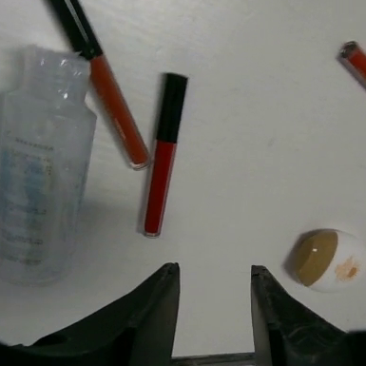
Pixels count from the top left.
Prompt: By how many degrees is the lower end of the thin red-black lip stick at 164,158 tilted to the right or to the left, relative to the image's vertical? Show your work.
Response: Ends: lower 151,237; upper 177,74
Result: To the left by 9 degrees.

